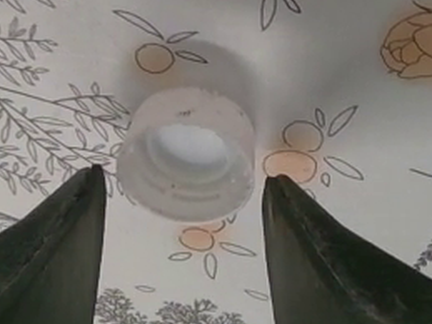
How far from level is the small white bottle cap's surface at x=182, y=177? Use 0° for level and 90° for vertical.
37 deg
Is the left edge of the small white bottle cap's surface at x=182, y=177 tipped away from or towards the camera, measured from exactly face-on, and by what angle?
0 deg
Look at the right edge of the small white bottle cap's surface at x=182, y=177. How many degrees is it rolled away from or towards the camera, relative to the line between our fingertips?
Away from the camera by 1 deg
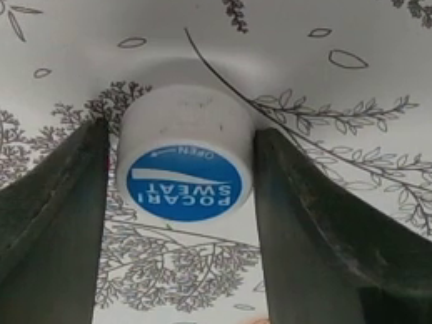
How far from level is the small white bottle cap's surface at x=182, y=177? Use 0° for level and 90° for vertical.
4 deg
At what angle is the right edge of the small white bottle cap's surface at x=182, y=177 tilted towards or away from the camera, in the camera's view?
Towards the camera by 4 deg
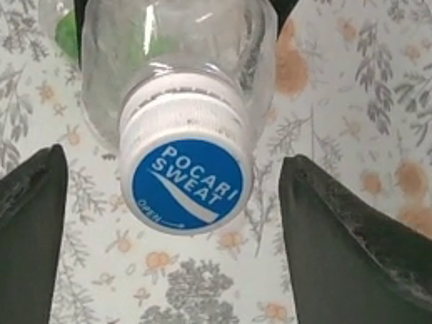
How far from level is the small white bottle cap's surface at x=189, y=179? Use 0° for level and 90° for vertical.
50 deg
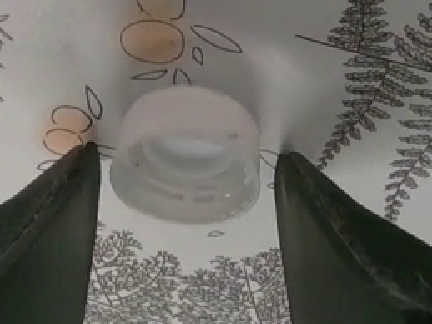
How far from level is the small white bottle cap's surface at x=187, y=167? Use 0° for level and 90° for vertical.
16 deg
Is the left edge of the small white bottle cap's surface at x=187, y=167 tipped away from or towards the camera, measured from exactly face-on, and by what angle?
Away from the camera by 7 deg
